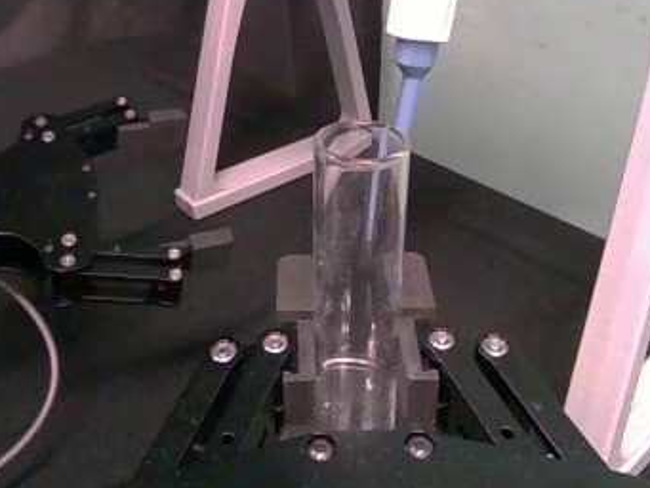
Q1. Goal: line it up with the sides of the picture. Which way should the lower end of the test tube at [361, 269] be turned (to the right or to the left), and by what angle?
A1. Turn it to the right by 2 deg

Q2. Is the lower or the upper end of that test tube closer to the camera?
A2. The upper end

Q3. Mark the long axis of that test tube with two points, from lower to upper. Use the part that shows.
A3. [354, 432] and [367, 122]

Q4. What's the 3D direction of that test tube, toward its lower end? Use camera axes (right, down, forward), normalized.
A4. x=-0.03, y=0.88, z=0.47

